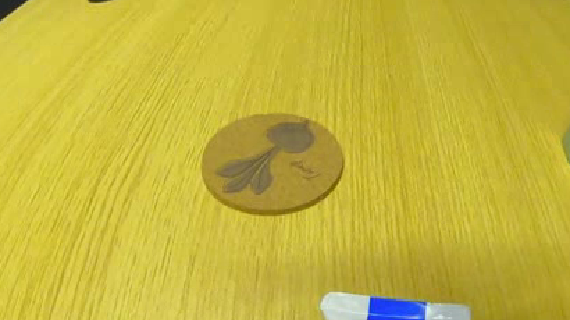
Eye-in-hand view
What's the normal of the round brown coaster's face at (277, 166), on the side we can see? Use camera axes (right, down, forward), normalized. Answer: (-0.01, -0.70, -0.71)
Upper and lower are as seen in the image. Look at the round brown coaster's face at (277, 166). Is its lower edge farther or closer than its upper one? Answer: closer
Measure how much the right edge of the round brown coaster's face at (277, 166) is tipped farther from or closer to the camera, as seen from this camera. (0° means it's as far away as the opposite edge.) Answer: 2 degrees closer to the camera
